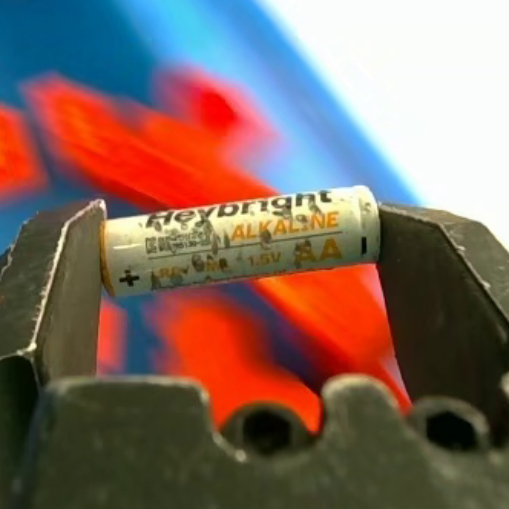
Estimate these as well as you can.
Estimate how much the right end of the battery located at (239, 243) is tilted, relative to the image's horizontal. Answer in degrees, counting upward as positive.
8
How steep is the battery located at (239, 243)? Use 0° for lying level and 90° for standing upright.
14 degrees
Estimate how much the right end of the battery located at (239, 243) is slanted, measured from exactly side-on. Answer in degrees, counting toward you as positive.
3
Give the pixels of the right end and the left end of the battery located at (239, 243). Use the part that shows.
(380, 223) and (101, 262)
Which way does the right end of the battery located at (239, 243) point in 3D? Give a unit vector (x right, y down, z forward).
[0.99, -0.14, -0.02]
